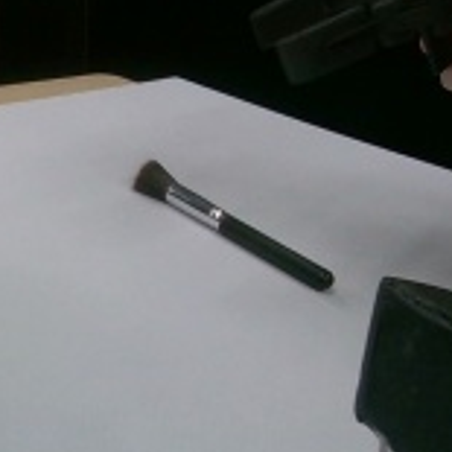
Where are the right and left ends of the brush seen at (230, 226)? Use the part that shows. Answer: (332, 285) and (137, 172)
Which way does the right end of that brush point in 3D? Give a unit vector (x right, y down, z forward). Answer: [0.73, 0.46, -0.51]
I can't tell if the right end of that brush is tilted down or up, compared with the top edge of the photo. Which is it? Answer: Down.
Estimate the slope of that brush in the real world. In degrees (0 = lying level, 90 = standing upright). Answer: 1°.
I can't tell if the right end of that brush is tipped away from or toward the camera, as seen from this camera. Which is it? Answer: Toward.
